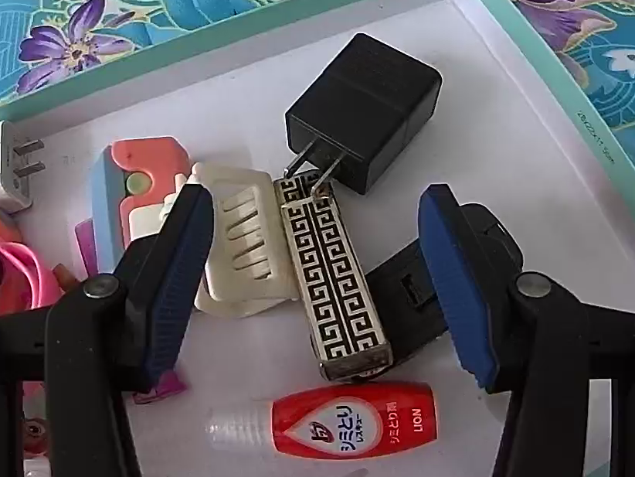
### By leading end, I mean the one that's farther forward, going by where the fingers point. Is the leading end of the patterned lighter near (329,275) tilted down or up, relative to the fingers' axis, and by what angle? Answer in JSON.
{"direction": "up", "degrees": 31}

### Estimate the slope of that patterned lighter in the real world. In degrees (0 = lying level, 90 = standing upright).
7°

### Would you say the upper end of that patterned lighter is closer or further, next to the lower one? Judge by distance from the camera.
Further

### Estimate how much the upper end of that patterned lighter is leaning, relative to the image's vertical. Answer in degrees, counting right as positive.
-18

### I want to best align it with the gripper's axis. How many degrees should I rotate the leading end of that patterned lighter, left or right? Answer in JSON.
{"turn": "right", "degrees": 18}

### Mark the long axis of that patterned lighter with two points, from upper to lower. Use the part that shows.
(295,171) and (364,379)

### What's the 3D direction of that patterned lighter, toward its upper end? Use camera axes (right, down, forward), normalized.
[-0.28, -0.88, 0.39]

